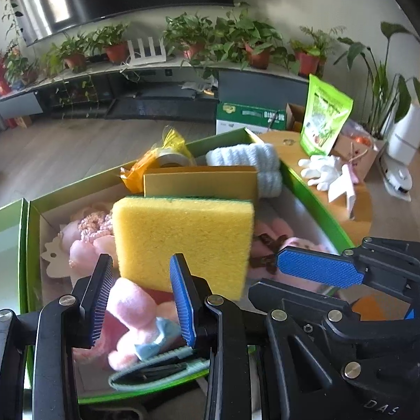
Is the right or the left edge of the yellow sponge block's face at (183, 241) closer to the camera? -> The right edge.
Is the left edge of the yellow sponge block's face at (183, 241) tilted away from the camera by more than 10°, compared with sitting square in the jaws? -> Yes.
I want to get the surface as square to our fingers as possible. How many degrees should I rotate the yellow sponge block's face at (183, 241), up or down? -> Turn it down by 1°.
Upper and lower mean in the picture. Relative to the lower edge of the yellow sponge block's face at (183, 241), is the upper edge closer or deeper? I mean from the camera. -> Closer.
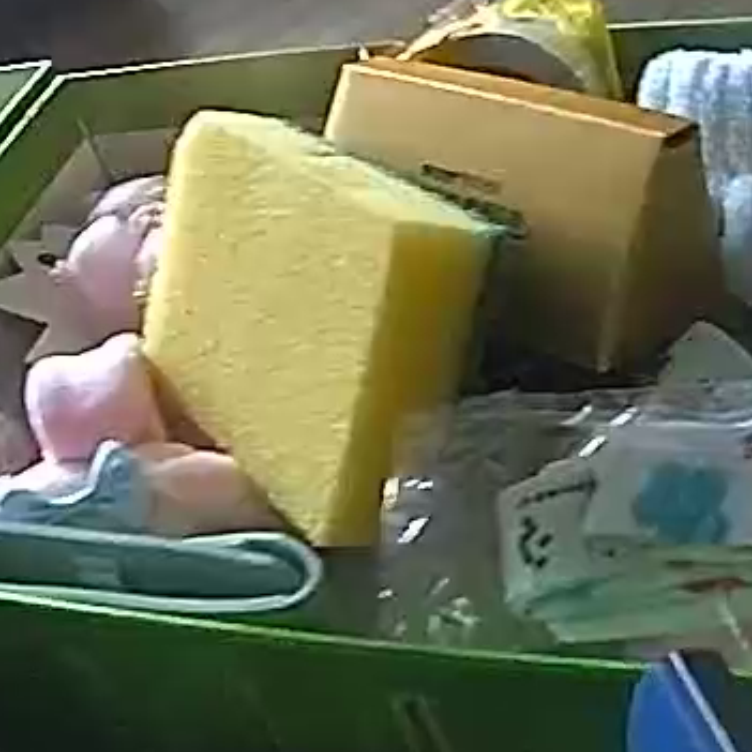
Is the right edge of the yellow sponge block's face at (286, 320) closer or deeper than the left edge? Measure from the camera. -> Closer.
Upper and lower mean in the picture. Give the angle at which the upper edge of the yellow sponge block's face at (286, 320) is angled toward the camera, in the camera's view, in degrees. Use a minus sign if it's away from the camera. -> -5
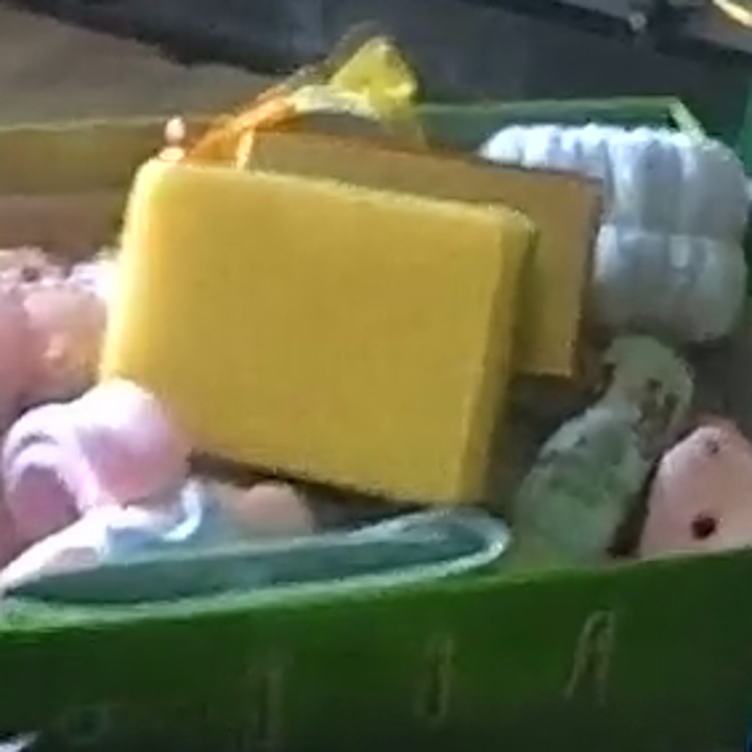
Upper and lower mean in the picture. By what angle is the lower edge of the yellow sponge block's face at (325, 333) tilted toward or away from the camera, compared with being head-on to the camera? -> Toward the camera by 5°.
